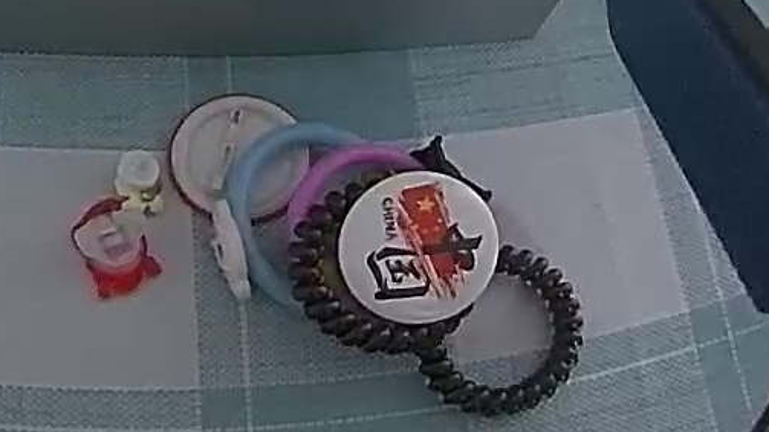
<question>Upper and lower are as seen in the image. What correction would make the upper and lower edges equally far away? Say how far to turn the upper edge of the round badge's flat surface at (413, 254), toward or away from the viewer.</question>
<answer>Turn it 6° toward the viewer</answer>
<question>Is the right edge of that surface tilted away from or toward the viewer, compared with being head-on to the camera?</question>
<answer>Away</answer>
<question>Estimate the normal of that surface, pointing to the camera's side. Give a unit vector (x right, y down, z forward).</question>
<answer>(0.21, -0.14, -0.97)</answer>
